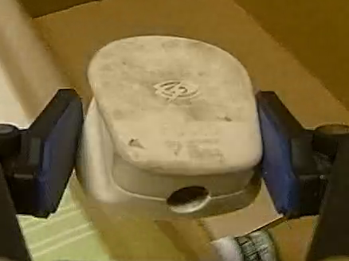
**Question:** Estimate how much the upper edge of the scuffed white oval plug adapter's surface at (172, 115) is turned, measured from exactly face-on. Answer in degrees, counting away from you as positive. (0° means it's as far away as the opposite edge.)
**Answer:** 37

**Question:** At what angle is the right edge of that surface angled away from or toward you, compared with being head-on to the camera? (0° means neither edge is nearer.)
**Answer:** 8 deg away from me

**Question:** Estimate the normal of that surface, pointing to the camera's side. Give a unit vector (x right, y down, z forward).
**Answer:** (0.12, -0.57, -0.81)

